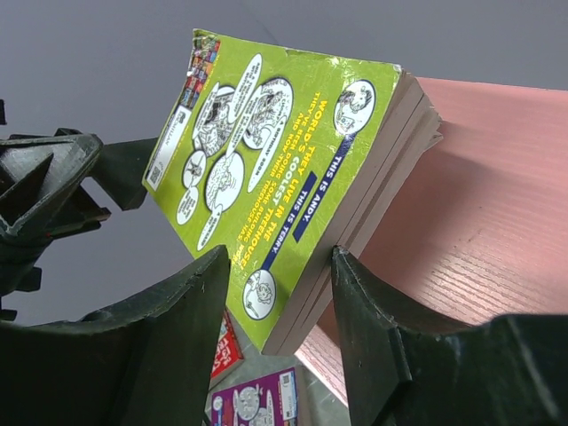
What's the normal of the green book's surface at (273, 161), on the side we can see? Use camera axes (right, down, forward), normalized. (-0.69, -0.20, -0.69)
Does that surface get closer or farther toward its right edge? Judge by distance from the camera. closer
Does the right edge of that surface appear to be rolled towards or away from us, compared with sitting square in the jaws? towards
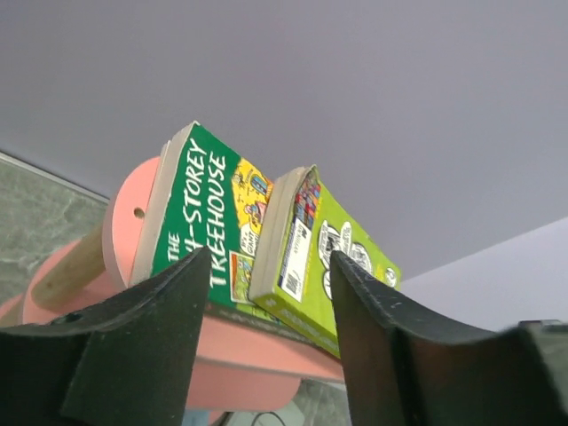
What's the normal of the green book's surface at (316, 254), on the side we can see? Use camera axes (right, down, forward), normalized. (0.76, -0.29, -0.58)
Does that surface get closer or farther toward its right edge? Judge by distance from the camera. farther
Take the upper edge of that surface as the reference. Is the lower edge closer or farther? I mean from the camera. closer
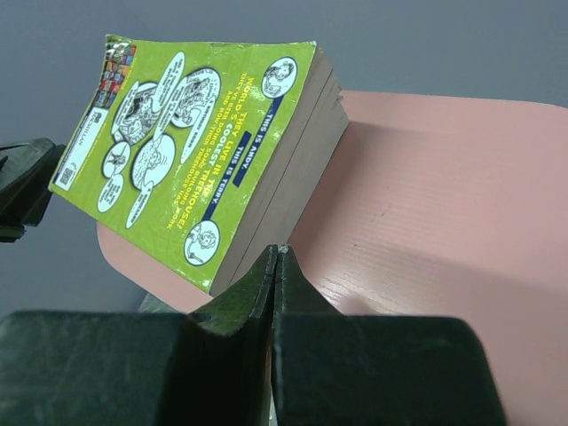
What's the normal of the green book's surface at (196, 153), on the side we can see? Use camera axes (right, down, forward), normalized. (-0.52, -0.28, -0.81)
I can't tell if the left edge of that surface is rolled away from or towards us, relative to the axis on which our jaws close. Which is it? away
